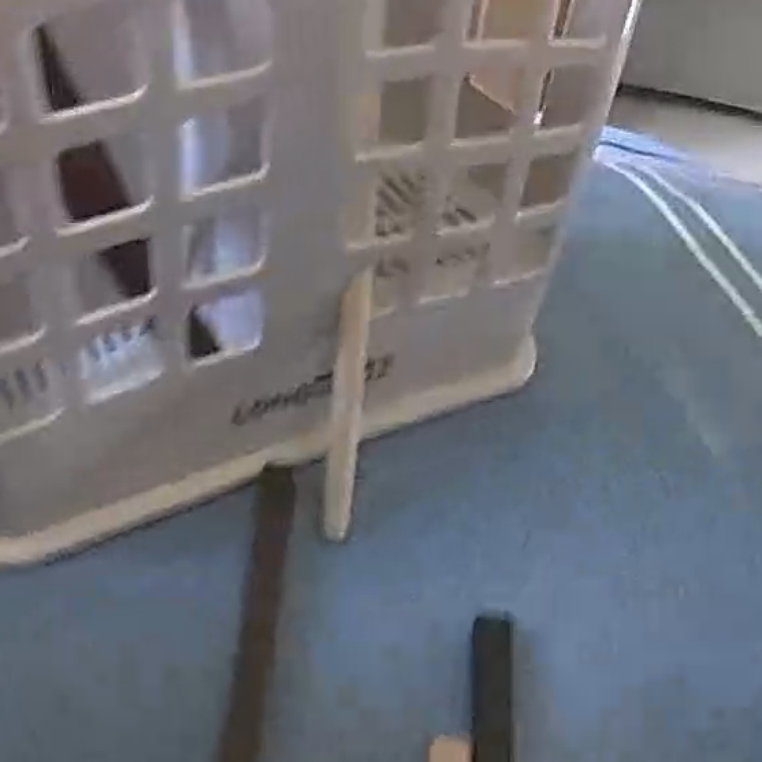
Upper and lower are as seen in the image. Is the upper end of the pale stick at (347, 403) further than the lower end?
No
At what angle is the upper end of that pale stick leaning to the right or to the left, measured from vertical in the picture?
Right by 5°
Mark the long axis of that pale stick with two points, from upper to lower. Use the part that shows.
(358, 266) and (333, 540)
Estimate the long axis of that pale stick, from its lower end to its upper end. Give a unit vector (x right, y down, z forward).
[0.11, -0.98, -0.16]
